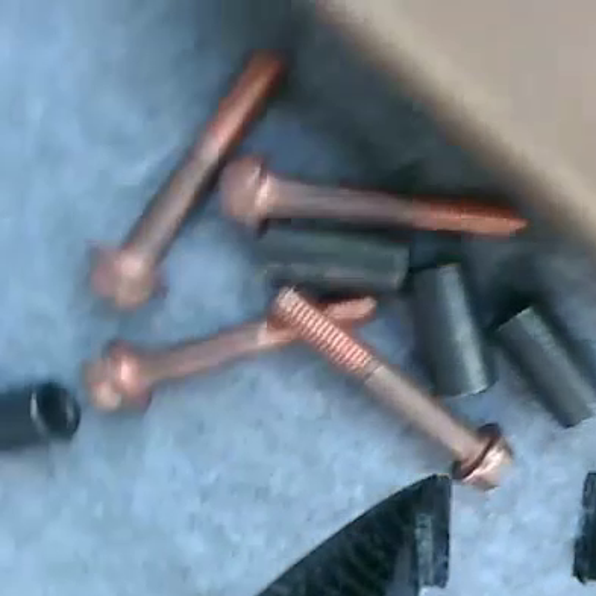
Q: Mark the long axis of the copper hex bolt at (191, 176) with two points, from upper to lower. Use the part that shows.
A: (275, 54) and (105, 300)
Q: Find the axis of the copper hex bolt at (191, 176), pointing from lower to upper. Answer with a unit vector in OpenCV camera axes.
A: x=0.56, y=-0.82, z=-0.13
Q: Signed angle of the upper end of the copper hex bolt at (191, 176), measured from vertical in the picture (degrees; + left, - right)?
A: -35
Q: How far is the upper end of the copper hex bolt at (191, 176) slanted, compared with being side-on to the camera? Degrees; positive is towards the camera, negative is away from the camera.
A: 4
